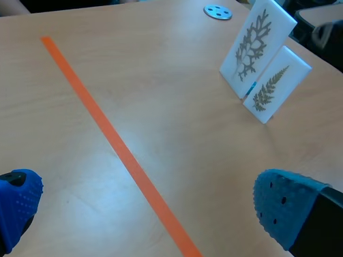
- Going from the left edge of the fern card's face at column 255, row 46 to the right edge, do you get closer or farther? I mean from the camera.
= Closer
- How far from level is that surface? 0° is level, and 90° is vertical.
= 83°
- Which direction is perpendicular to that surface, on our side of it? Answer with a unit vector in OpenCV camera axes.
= [-0.85, 0.04, -0.52]
